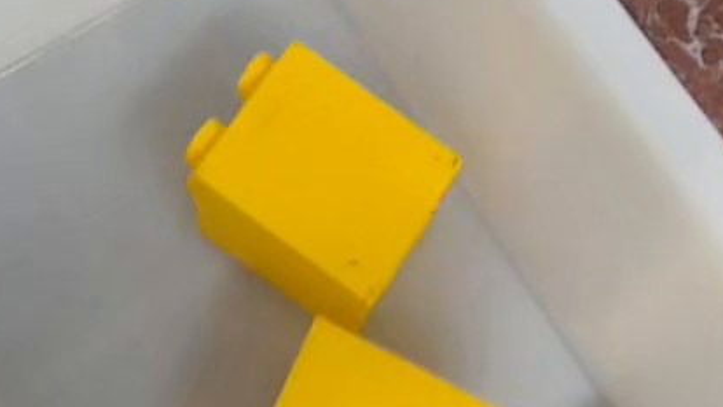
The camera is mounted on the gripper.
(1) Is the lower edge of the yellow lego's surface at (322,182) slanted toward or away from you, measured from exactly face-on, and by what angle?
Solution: Toward by 18°
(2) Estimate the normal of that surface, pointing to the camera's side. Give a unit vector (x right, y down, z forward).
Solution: [0.12, -0.29, -0.95]
